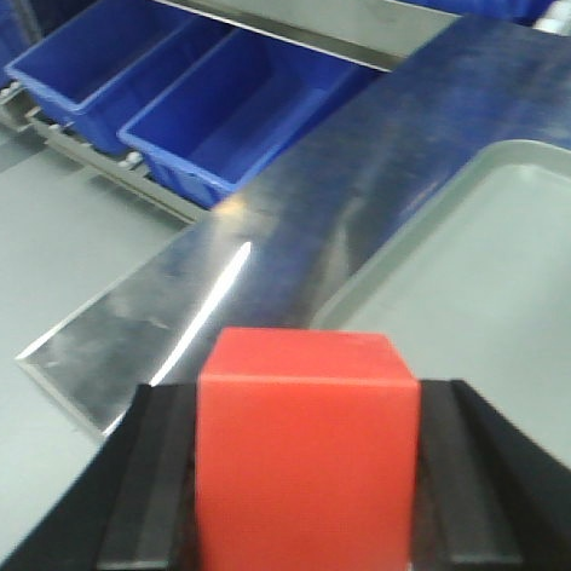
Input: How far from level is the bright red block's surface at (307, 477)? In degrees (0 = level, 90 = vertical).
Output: 58 deg
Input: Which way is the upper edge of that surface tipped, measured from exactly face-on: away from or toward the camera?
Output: toward
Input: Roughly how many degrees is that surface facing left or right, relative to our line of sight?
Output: 7 deg right
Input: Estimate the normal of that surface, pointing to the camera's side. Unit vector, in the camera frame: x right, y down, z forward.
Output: (0.07, 0.27, -0.96)
